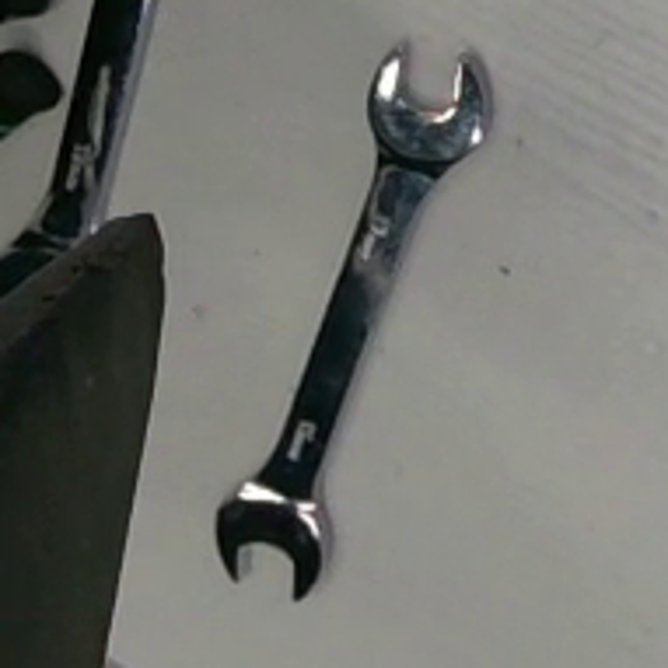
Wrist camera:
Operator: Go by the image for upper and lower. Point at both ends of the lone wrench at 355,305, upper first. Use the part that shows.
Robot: 451,46 and 251,584
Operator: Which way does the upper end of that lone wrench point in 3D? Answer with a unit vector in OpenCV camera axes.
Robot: [0.30, -0.81, -0.50]
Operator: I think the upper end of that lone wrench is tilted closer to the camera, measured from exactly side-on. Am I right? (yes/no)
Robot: Yes.
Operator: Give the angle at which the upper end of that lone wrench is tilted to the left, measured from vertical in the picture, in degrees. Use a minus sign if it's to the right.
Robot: -20
